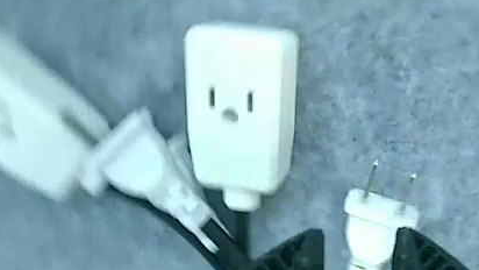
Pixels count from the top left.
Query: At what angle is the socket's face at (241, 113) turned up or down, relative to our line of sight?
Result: down by 14°
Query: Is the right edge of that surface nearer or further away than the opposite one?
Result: nearer
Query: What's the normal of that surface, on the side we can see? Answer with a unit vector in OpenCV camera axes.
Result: (-0.35, 0.26, -0.90)
